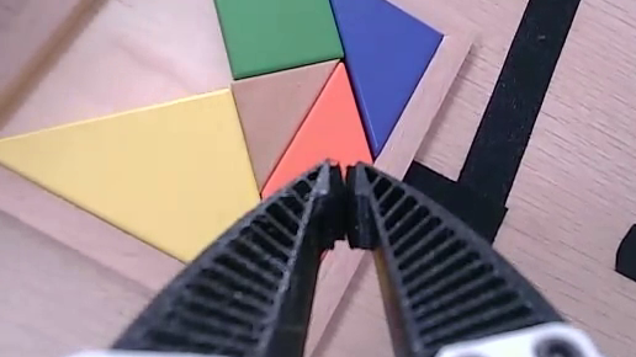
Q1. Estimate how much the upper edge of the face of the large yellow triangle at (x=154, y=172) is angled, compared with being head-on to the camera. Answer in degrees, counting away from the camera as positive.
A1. 6

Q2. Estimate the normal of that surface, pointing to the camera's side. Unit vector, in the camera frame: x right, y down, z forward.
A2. [0.08, -0.09, -0.99]

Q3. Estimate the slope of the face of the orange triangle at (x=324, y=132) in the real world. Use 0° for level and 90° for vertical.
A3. 3 degrees.

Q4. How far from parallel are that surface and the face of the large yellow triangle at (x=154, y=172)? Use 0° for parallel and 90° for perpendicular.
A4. 4 degrees.

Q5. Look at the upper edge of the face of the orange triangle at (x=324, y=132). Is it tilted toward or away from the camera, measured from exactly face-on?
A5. Away.

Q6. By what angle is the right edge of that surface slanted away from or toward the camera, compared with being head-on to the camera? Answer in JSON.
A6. {"direction": "away", "degrees": 10}

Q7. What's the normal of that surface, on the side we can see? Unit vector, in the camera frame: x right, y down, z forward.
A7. [0.15, -0.09, -0.98]

